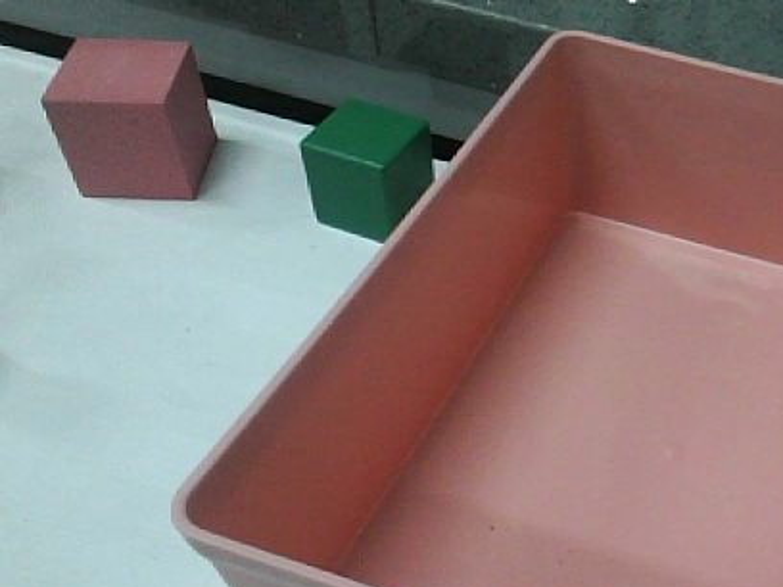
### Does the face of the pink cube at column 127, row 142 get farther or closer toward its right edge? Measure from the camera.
closer

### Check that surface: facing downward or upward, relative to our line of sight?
down

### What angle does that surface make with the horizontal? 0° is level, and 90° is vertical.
89 degrees

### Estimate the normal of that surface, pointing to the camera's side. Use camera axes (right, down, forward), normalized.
(-0.10, 0.68, -0.72)

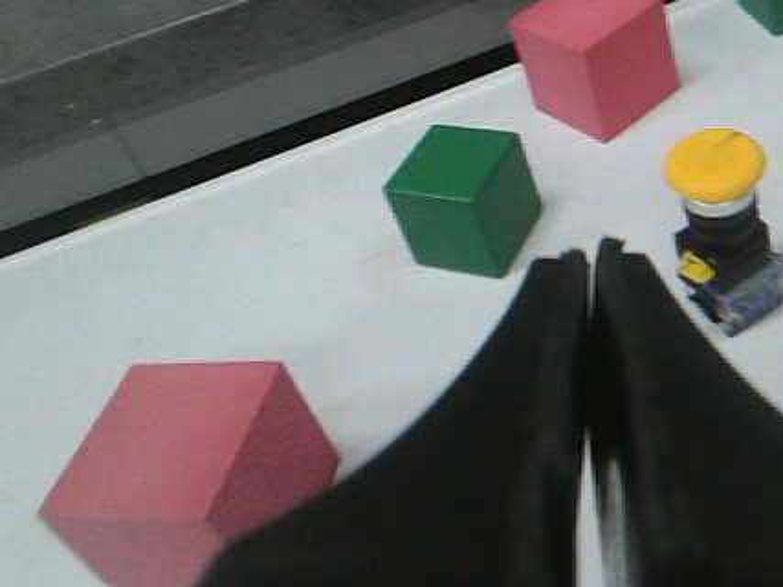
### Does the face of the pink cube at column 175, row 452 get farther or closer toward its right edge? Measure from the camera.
closer

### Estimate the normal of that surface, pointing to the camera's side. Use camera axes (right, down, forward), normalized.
(-0.30, -0.67, -0.68)

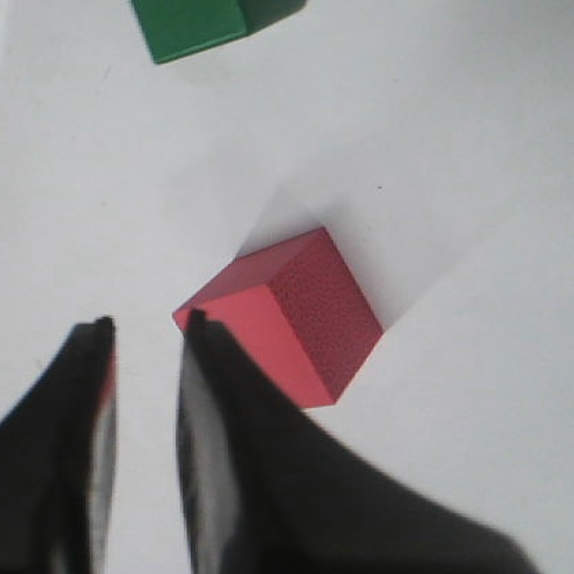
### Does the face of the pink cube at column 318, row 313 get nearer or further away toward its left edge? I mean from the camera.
nearer

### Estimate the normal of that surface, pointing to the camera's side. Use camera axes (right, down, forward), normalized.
(0.77, -0.23, -0.59)

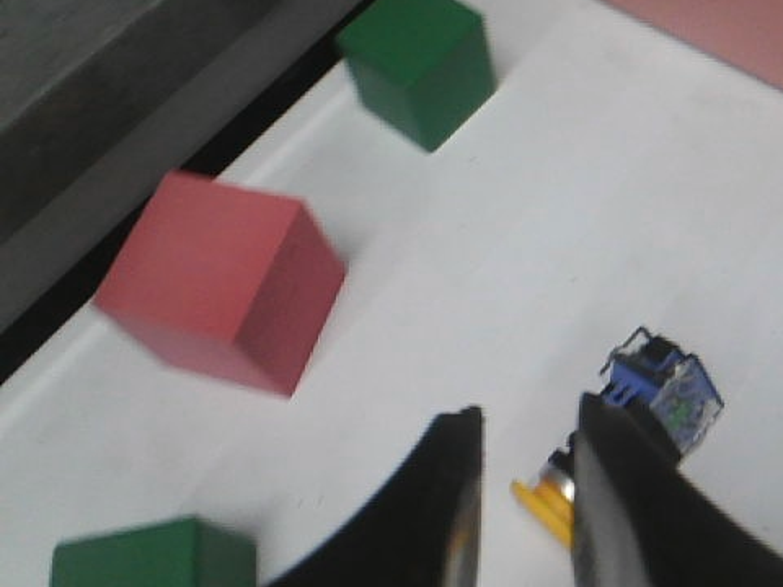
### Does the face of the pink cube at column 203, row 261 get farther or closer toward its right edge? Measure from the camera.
closer

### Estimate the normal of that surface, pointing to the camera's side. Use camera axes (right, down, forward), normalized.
(-0.25, -0.44, -0.86)

